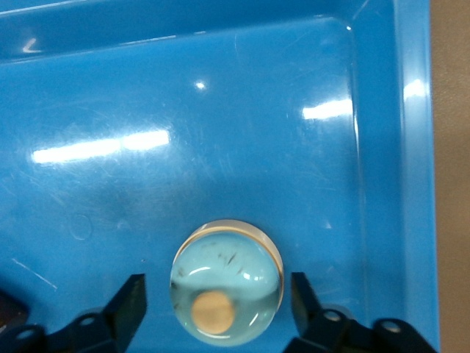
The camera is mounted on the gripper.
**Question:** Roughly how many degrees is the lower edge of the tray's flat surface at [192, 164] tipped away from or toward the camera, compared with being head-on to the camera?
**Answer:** Away by 3 degrees.

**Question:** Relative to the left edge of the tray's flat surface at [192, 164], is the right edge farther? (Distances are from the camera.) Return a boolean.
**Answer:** False

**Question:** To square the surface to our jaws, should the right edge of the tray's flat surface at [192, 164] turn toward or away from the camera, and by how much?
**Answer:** Turn it away from the camera by 8 degrees.

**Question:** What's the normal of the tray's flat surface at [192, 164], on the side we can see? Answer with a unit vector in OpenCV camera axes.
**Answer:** x=-0.14, y=0.09, z=-0.99

